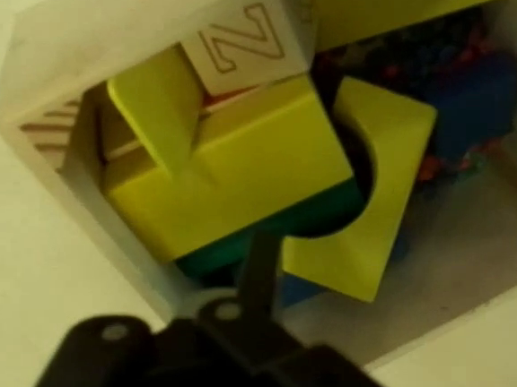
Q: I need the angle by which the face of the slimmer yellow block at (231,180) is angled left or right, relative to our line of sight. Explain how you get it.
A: Normal (right, down, forward): x=0.19, y=0.54, z=-0.82
Result: right by 10 degrees
